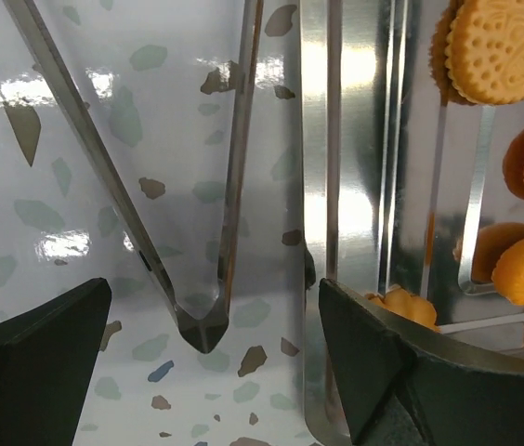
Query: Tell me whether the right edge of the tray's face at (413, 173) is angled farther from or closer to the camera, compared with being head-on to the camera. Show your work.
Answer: Normal (right, down, forward): [0.21, 0.31, -0.93]
Result: farther
